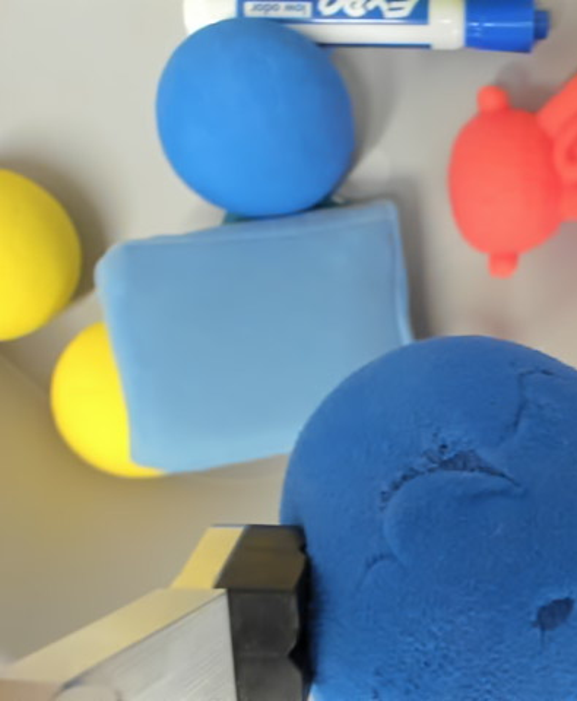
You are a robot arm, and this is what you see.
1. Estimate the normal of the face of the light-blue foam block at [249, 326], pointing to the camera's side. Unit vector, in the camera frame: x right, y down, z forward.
[0.17, -0.10, -0.98]
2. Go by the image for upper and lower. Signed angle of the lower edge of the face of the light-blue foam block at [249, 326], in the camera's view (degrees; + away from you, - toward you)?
-8
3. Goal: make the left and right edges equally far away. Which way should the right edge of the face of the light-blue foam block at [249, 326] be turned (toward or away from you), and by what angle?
Turn it toward me by 7°.
